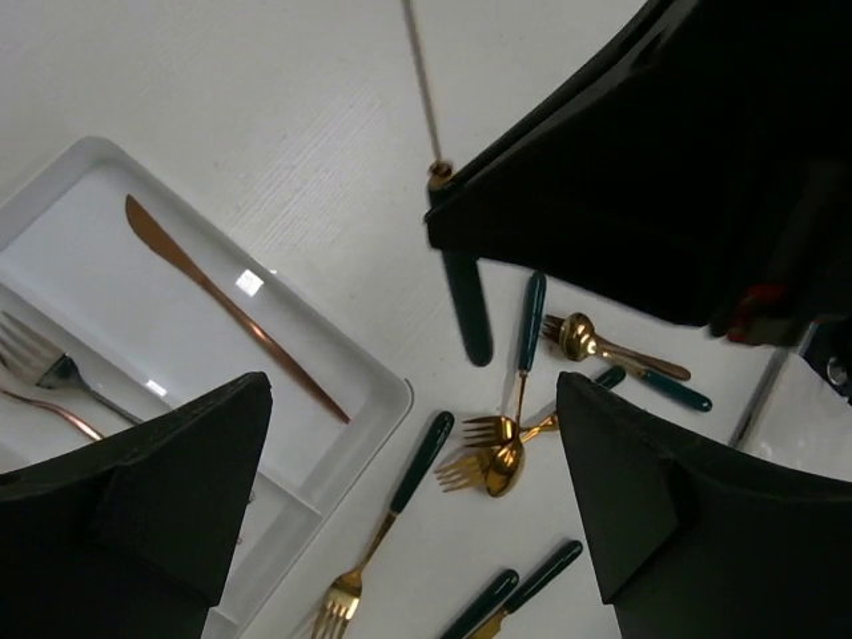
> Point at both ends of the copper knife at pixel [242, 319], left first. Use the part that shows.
[120, 201] and [348, 421]
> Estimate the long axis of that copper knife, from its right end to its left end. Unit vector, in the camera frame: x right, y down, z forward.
x=-0.68, y=-0.71, z=-0.16
